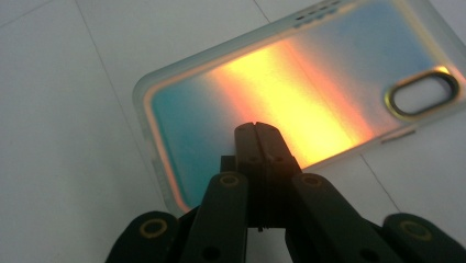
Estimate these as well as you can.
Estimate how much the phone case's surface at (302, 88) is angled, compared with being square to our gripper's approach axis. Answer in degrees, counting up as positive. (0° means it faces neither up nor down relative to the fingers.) 30
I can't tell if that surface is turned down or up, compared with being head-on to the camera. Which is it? Up
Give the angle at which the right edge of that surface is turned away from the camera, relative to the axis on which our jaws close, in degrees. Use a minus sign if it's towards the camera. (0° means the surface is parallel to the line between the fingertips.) -7
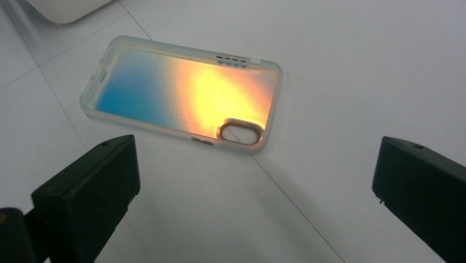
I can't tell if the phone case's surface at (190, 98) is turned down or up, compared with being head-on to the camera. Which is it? Up
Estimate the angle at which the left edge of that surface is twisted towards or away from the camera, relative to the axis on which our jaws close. 4 deg away
